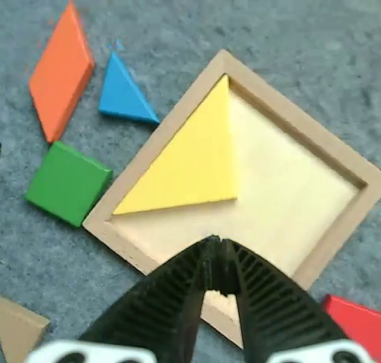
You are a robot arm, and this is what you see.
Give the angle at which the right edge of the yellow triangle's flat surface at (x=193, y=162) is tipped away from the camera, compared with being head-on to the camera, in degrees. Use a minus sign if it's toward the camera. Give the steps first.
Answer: Normal (right, down, forward): x=-0.15, y=-0.03, z=-0.99
Result: -8
